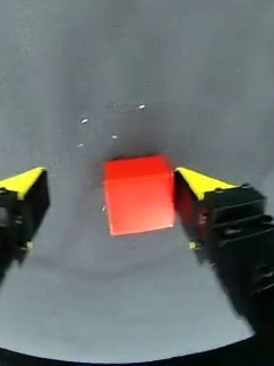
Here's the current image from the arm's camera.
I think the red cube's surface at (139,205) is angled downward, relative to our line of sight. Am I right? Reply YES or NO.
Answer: YES
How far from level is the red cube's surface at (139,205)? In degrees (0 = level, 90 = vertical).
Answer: 2 deg
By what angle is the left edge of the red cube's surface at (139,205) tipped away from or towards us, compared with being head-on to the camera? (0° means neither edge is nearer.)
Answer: towards by 7 deg
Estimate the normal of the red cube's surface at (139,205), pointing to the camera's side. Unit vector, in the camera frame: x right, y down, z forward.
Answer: x=0.10, y=0.38, z=-0.92
